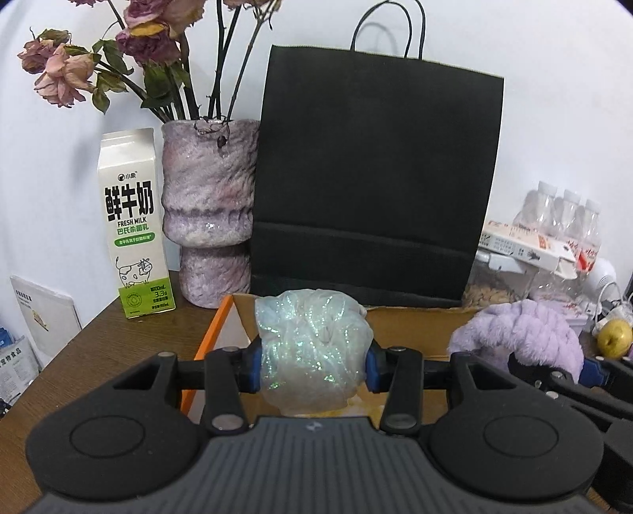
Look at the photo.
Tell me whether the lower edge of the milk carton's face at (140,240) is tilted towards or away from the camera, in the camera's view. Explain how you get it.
Normal (right, down, forward): x=0.52, y=0.36, z=-0.77
Result: away

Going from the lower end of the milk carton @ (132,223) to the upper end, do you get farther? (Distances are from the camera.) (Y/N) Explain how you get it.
Ends: upper (126,130); lower (151,316)
Axis, lower to upper (right, down, forward): x=0.04, y=-0.92, z=-0.38
Result: N

